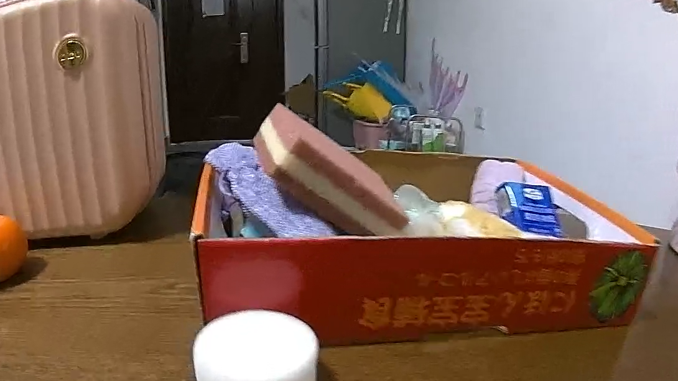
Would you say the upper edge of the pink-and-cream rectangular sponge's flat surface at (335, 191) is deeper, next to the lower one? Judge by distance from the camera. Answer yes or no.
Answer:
no
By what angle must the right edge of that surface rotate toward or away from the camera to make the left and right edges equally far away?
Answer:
turn it toward the camera by 17 deg
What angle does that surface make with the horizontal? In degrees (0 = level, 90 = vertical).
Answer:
81 deg
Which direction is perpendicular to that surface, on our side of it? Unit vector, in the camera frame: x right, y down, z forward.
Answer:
x=0.27, y=0.42, z=-0.87
